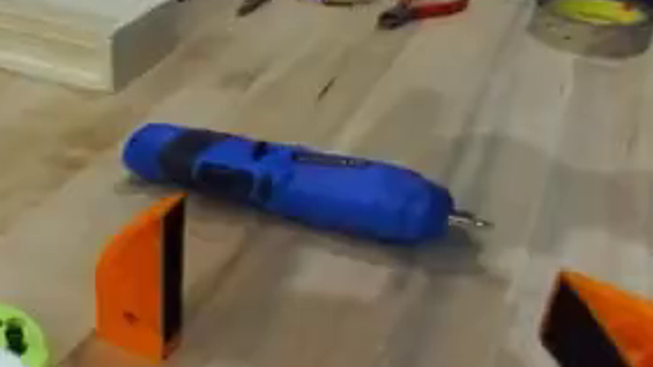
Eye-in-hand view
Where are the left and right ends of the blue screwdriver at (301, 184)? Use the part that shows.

(126, 142) and (488, 229)

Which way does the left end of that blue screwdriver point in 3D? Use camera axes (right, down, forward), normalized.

(-0.94, -0.23, 0.25)

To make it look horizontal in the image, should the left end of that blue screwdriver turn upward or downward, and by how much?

turn it down by 14°

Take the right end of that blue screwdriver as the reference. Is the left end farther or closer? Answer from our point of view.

farther

